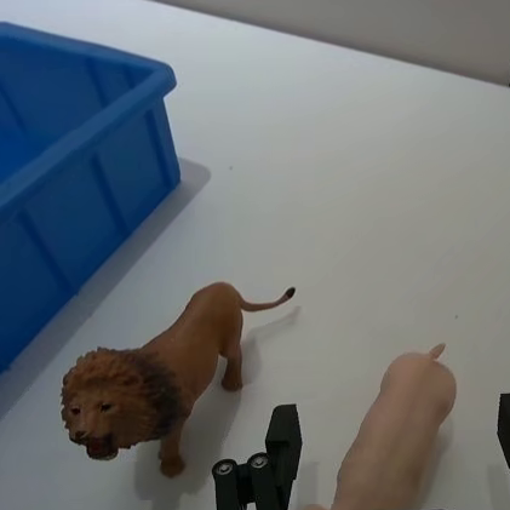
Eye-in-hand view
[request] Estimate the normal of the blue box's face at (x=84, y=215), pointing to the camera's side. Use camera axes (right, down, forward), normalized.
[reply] [0.91, 0.29, -0.30]
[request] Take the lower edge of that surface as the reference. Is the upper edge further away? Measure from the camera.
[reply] no
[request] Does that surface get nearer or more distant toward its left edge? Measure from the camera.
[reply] nearer
